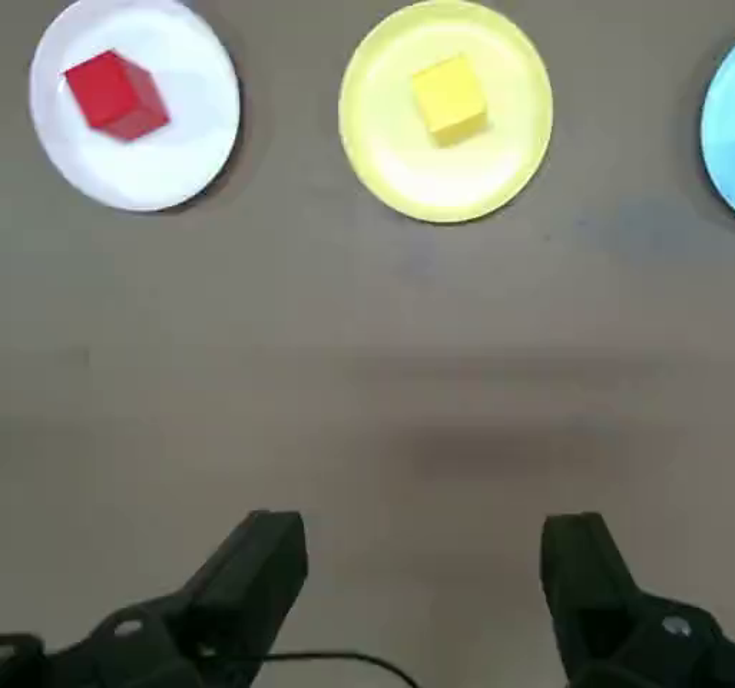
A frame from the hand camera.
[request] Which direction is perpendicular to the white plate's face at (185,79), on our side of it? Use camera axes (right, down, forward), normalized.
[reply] x=-0.20, y=0.10, z=-0.97
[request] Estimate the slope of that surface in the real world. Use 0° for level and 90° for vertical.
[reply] 3°
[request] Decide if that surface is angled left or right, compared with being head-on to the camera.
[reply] Left
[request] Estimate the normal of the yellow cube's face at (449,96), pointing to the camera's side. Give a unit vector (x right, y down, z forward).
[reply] x=-0.21, y=0.13, z=-0.97
